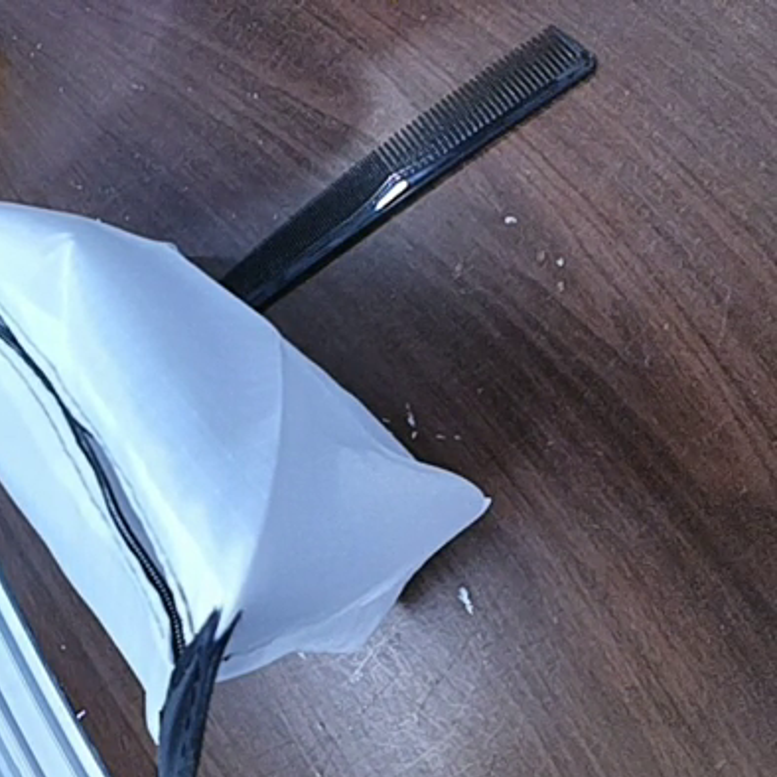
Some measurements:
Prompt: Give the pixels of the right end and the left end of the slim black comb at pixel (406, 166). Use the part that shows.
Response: (580, 38) and (236, 299)

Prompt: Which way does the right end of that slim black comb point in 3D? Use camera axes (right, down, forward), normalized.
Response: [0.82, -0.54, -0.19]

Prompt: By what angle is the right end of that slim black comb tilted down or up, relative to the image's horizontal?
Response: 37° up

